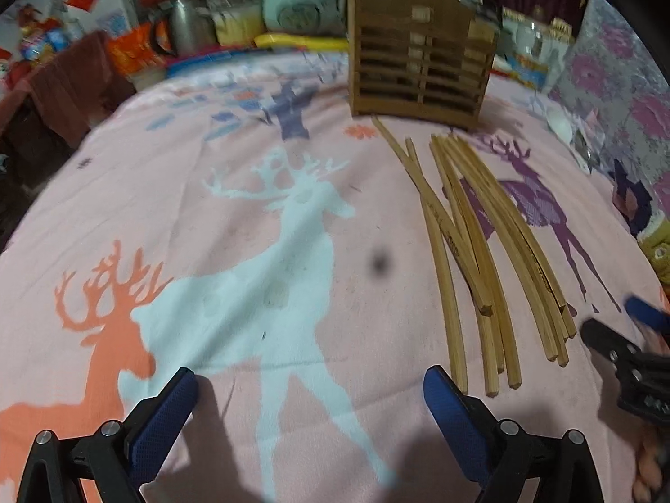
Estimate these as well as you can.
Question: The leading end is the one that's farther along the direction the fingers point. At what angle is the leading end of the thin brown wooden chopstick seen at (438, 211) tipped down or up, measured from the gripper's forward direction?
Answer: up by 43°

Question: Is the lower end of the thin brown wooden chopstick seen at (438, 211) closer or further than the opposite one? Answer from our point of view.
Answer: closer

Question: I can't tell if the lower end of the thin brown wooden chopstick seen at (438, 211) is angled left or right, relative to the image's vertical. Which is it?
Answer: right

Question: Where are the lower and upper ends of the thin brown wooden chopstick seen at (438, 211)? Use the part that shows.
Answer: (488, 315) and (372, 116)

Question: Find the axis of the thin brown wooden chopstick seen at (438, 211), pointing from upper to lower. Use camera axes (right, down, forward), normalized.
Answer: x=0.17, y=0.76, z=-0.62

